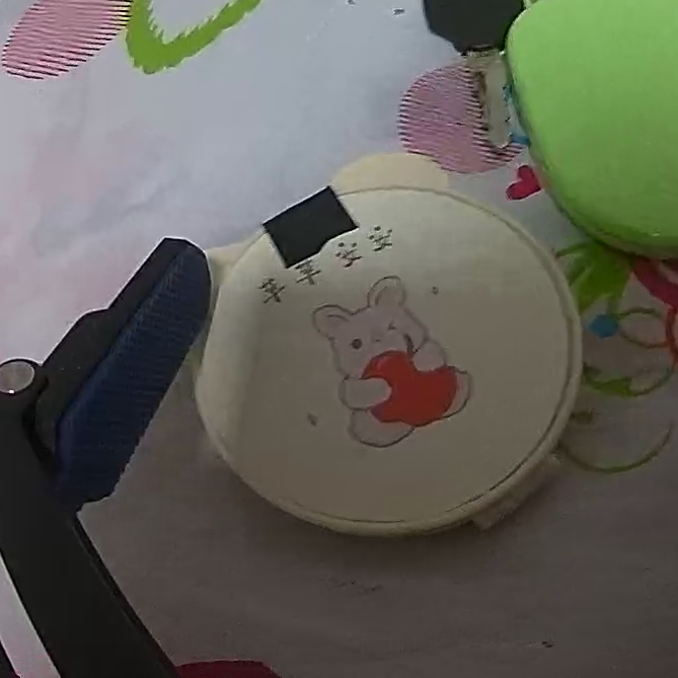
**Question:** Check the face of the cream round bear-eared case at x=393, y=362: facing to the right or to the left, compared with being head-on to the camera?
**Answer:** to the left

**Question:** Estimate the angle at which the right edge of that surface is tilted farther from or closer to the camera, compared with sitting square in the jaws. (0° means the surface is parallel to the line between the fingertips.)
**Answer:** closer to the camera by 4°

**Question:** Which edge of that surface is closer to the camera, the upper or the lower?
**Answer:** the lower edge

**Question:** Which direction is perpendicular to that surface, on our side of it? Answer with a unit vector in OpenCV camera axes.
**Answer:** x=-0.21, y=-0.37, z=-0.90

